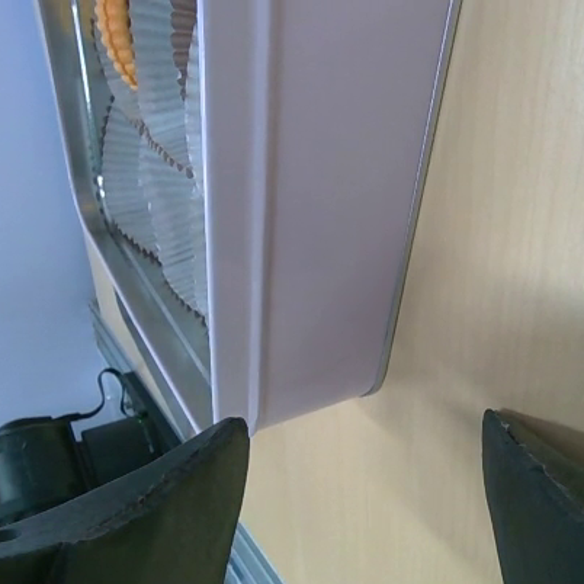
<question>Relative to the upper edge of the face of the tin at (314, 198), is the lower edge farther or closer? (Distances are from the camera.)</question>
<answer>farther</answer>
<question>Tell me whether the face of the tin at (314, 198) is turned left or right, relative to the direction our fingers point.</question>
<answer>right</answer>
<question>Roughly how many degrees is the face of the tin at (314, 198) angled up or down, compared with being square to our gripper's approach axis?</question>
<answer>7 deg up</answer>
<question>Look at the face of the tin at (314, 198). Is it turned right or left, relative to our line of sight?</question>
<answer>right</answer>
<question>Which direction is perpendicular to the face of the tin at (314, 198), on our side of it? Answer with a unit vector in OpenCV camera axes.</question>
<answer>(0.49, 0.48, -0.73)</answer>
